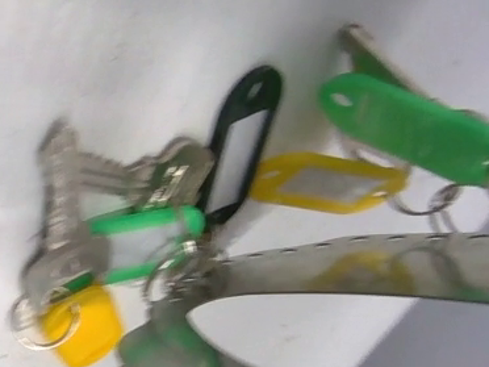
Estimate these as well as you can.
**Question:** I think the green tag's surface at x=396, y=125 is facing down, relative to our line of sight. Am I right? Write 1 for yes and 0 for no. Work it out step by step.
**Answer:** Normal (right, down, forward): (-0.67, 0.41, -0.62)
Result: 1

